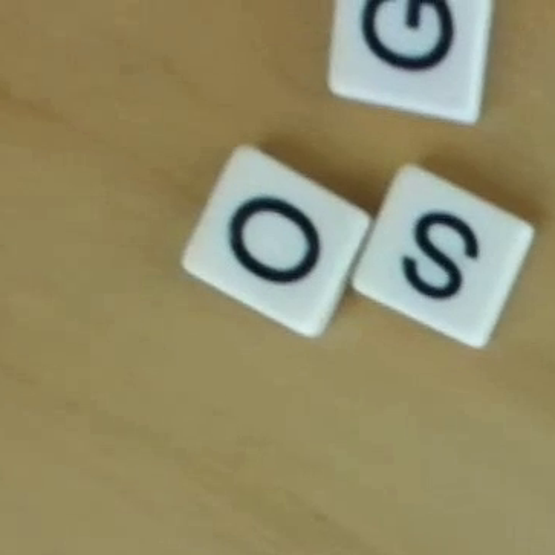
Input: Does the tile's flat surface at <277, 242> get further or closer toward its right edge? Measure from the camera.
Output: Closer
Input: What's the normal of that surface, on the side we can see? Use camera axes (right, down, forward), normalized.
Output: [-0.36, -0.04, -0.93]
